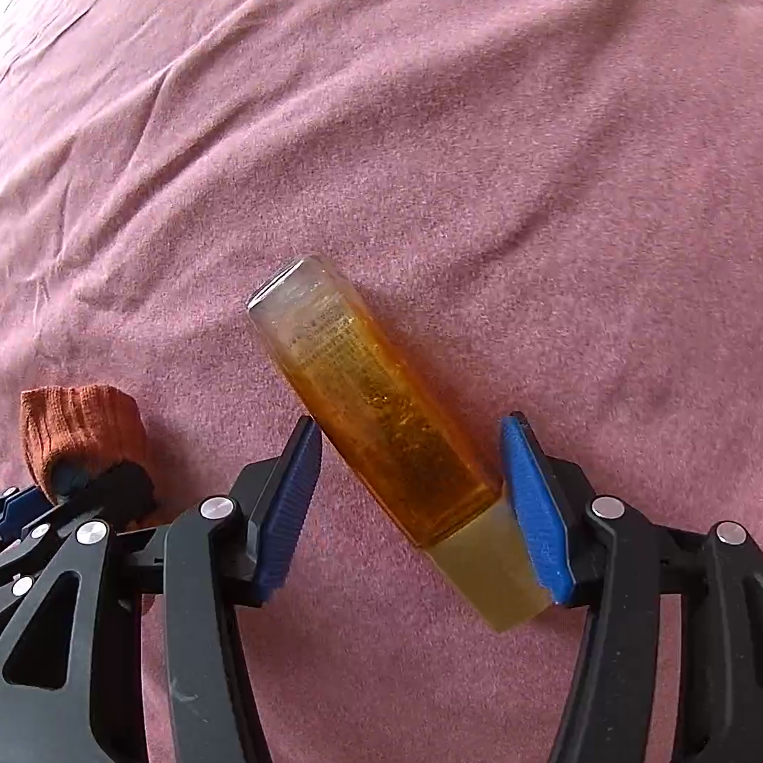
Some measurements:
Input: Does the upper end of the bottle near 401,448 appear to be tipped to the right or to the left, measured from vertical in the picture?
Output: Left
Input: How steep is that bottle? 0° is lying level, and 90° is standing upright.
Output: 1 degree
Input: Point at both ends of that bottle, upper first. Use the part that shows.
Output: 279,269 and 534,616
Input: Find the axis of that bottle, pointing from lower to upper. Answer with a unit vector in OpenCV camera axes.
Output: x=-0.57, y=-0.81, z=0.13
